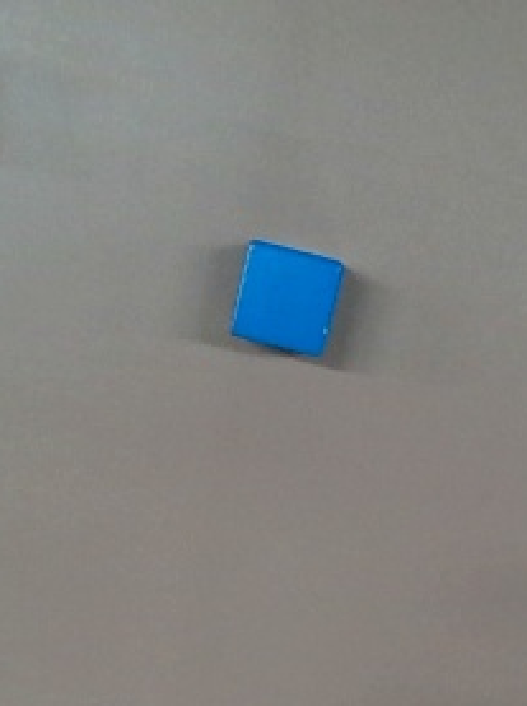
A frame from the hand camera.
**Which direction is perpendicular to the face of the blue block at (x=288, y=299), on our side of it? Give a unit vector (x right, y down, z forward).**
[-0.09, 0.05, -0.99]

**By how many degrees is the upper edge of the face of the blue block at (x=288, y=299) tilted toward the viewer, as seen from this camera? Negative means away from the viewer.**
0

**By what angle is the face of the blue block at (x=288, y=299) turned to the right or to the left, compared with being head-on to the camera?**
4° left

